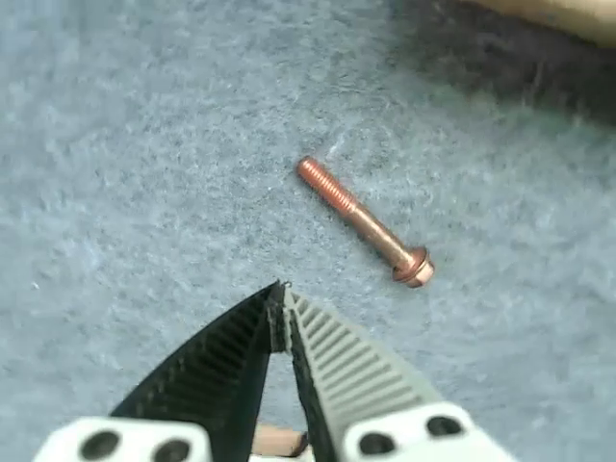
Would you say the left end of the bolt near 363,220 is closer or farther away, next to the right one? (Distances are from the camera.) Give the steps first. Ends: left 301,160; right 426,281
Axis, right to left (right, down, forward): [-0.72, -0.66, -0.22]
Result: closer
